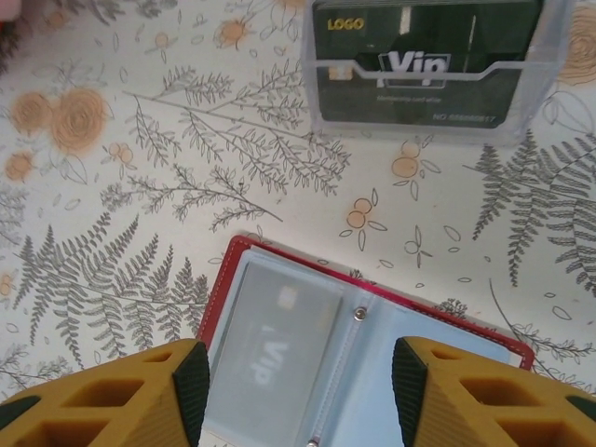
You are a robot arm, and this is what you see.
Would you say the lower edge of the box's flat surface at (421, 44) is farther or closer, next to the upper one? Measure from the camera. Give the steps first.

Normal (right, down, forward): [-0.25, 0.66, -0.71]
Result: Farther

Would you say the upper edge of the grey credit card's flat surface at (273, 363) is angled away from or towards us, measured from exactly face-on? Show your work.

Normal (right, down, forward): [-0.19, 0.11, -0.98]
Result: Towards

